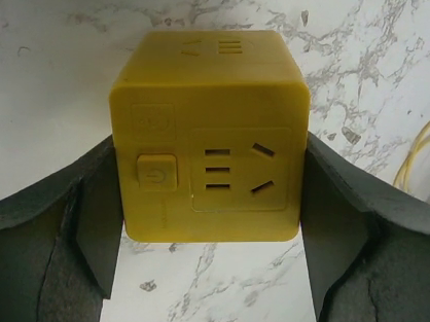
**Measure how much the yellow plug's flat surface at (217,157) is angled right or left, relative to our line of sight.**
1° right.

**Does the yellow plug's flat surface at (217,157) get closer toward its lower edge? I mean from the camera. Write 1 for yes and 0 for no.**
0

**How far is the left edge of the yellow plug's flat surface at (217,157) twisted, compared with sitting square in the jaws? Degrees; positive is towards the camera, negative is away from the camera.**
1

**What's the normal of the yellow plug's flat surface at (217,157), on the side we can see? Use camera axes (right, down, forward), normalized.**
x=0.02, y=0.48, z=-0.88

